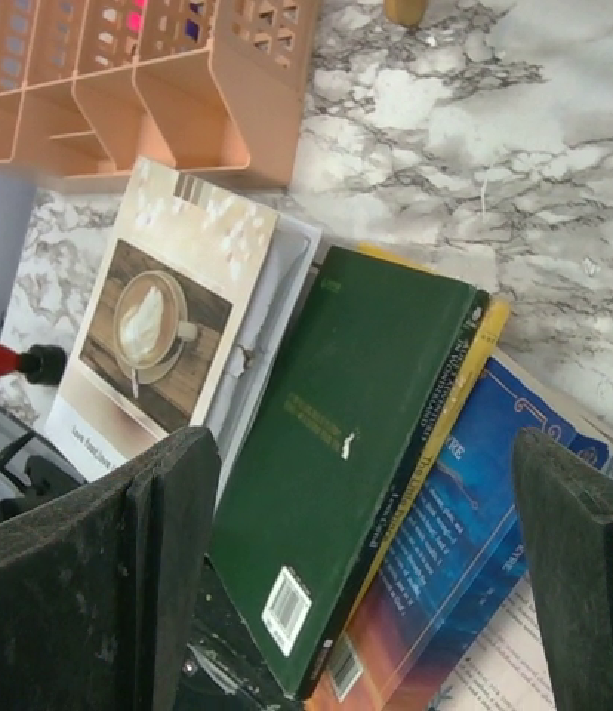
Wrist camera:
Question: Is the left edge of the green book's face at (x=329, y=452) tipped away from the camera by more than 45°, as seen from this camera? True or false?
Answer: true

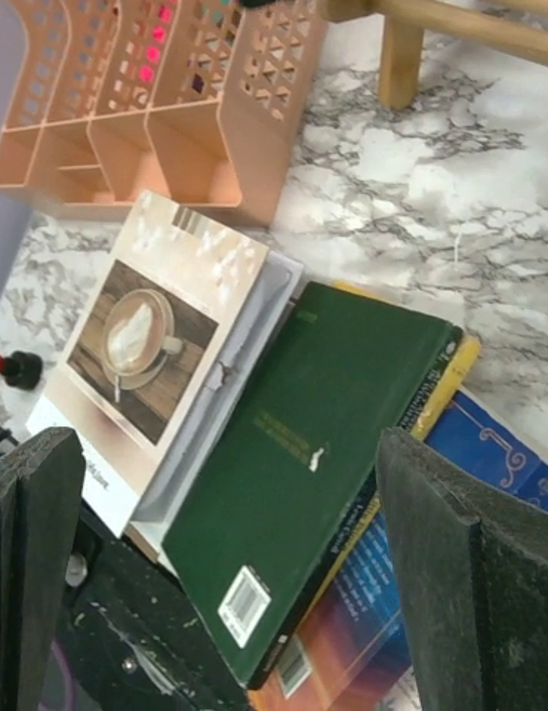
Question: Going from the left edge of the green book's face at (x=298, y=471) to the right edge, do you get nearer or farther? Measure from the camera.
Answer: nearer

